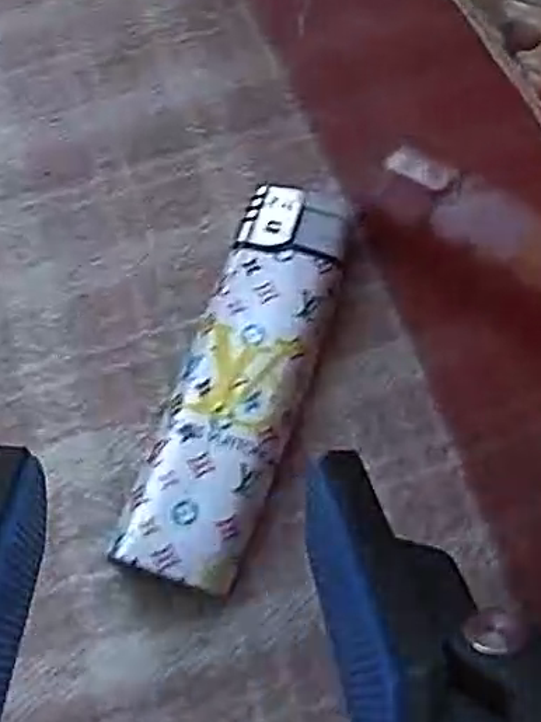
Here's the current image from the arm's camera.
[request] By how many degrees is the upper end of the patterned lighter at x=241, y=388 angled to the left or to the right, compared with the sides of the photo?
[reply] Right by 19°
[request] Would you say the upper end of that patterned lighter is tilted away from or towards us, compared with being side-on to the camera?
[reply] Away
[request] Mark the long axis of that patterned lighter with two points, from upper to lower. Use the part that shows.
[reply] x=309, y=188 and x=169, y=585
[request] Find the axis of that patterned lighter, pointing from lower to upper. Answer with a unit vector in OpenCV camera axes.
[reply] x=0.30, y=-0.89, z=0.33
